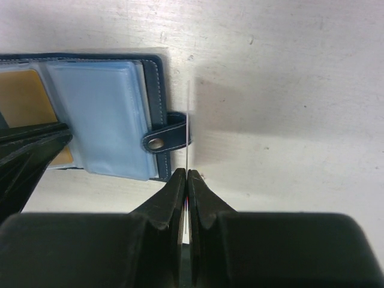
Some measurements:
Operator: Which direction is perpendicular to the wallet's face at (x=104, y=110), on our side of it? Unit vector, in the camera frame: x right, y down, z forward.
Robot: x=-0.19, y=0.54, z=-0.82
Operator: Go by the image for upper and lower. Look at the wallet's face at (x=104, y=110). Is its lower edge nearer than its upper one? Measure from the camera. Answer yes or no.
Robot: no
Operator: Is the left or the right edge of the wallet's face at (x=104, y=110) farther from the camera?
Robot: left
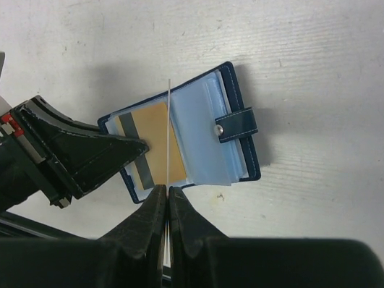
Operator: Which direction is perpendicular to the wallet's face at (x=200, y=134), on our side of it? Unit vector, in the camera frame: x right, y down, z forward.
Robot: x=-0.63, y=0.17, z=-0.76
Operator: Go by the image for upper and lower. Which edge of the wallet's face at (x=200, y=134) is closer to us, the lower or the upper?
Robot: upper
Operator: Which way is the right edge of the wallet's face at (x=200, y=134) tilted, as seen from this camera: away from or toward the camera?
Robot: toward
